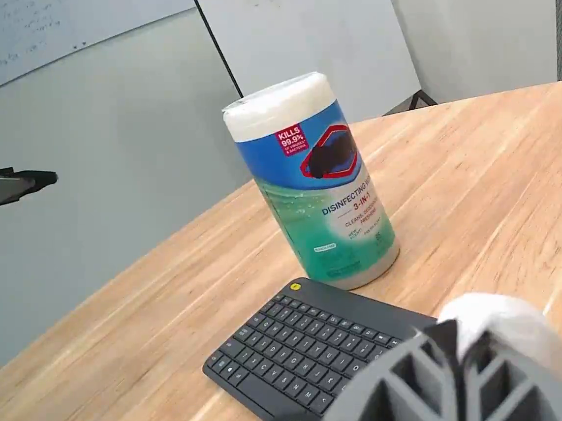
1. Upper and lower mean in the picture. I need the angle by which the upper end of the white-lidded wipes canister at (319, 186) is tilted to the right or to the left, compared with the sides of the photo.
left by 26 degrees
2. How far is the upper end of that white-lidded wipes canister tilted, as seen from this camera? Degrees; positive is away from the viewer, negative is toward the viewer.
-19
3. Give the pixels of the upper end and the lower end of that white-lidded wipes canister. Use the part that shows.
(269, 85) and (367, 282)
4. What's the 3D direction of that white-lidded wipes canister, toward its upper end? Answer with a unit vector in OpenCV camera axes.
[-0.44, -0.84, -0.31]
